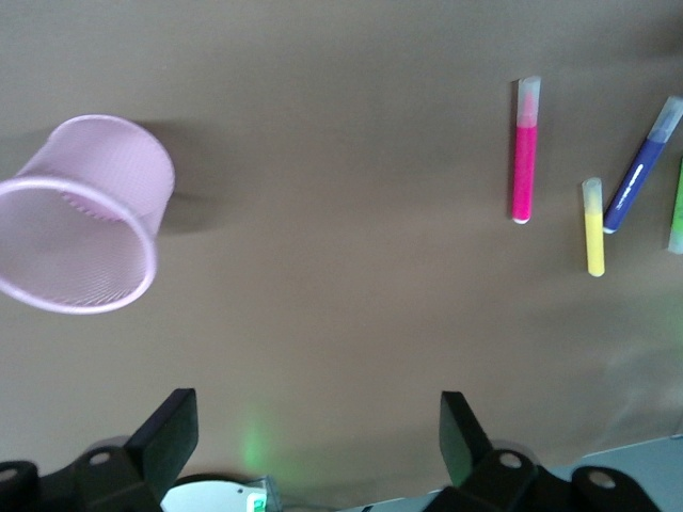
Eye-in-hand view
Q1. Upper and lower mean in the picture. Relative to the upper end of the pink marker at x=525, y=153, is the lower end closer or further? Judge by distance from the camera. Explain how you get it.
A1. Ends: lower x=521, y=223; upper x=529, y=76
Axis, upper to lower (right, down, forward): [0.22, 0.75, 0.62]
Result: further

